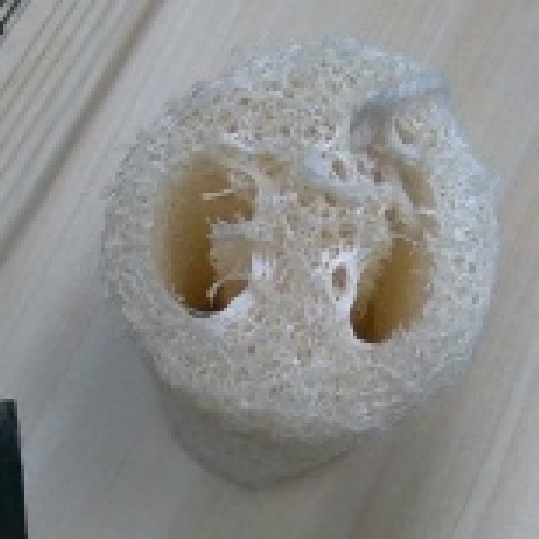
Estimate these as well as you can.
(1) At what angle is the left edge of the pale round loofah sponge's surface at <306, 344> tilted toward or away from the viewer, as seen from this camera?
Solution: away from the viewer by 3°
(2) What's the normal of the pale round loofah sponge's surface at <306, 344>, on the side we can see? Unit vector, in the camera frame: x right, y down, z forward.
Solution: x=-0.10, y=-0.20, z=-0.97
